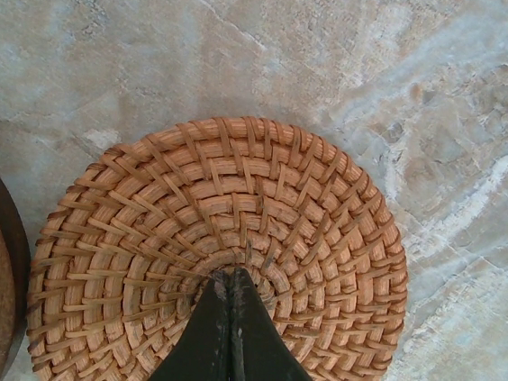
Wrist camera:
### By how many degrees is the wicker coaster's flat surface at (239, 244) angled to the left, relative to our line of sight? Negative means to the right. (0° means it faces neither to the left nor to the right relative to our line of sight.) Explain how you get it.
Normal (right, down, forward): (0.26, 0.19, -0.95)
Result: -13

